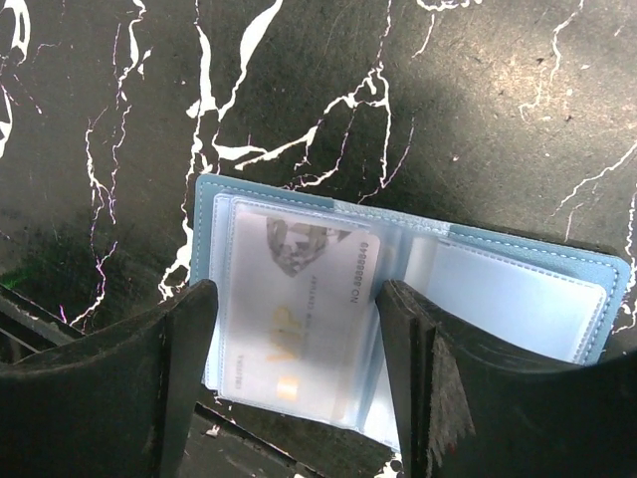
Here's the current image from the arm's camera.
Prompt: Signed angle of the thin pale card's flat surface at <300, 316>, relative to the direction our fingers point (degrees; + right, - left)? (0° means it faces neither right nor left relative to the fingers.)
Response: -18

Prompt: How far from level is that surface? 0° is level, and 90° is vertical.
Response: 1°

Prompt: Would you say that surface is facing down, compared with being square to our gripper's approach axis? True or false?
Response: false

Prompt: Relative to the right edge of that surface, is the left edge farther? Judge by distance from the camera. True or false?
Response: true

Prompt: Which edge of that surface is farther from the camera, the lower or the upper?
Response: lower

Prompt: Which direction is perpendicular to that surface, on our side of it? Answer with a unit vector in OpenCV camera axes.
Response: x=-0.24, y=0.29, z=-0.93

